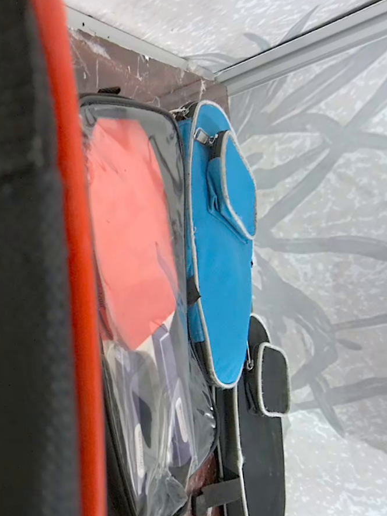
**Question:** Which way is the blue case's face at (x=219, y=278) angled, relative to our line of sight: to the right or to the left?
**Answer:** right

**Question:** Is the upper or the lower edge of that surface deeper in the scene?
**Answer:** upper

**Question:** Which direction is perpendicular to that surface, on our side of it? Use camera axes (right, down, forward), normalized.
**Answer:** [0.88, -0.12, -0.45]

